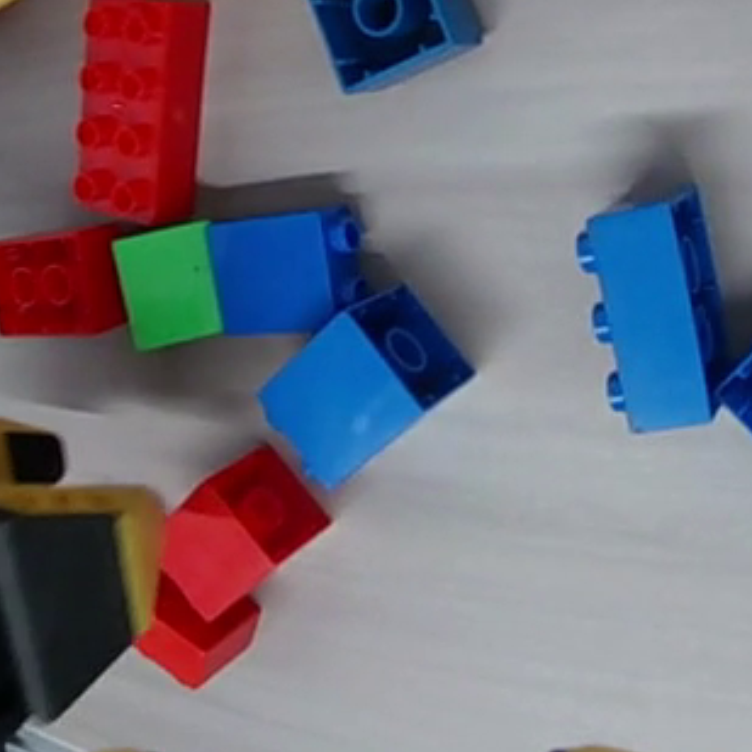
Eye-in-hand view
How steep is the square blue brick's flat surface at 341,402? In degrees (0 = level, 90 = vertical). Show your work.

Normal (right, down, forward): (-0.50, 0.24, -0.83)
Up: (-0.48, 0.28, -0.83)
Result: 3°

